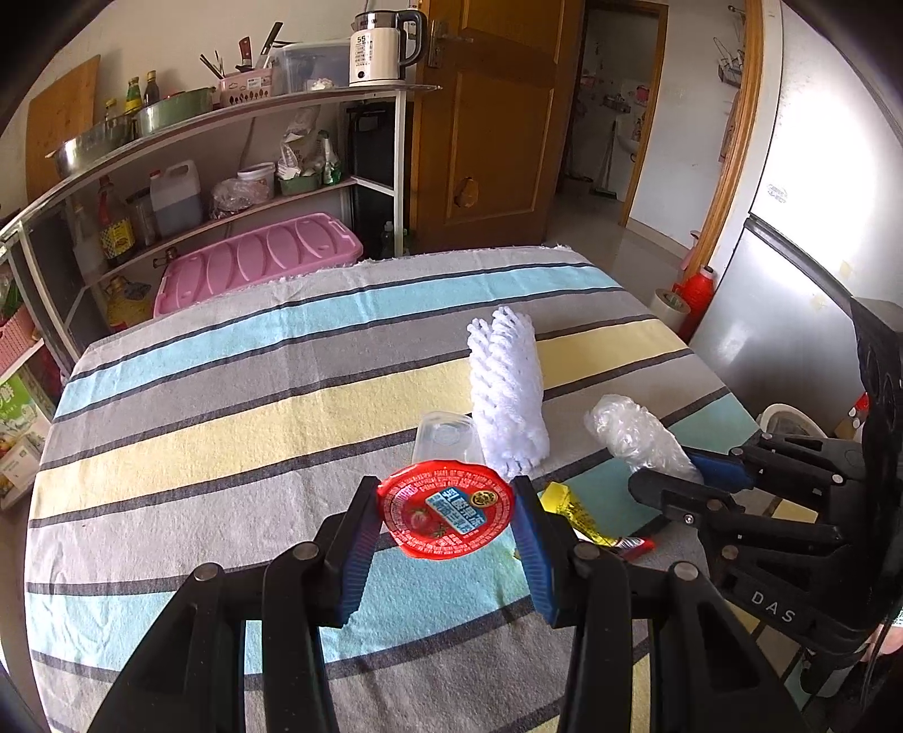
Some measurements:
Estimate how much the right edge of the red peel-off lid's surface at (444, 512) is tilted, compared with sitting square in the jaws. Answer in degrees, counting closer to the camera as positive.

-2

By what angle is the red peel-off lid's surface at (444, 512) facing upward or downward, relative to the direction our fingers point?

Down by 7 deg

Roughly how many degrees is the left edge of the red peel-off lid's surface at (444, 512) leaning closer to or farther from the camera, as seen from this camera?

Closer by 2 deg

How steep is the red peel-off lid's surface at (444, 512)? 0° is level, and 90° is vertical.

65 deg

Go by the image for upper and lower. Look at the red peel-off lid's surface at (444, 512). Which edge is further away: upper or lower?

Lower

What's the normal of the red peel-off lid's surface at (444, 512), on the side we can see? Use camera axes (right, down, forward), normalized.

(0.05, 0.31, -0.95)

